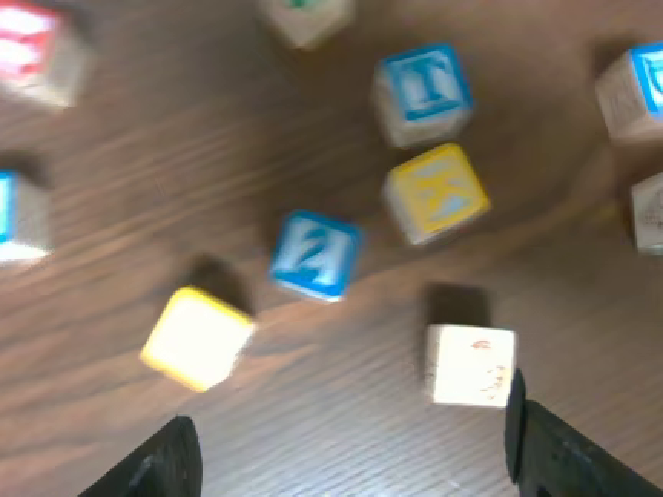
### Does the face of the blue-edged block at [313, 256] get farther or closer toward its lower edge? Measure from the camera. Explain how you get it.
Normal (right, down, forward): (0.00, -0.19, -0.98)
Result: closer

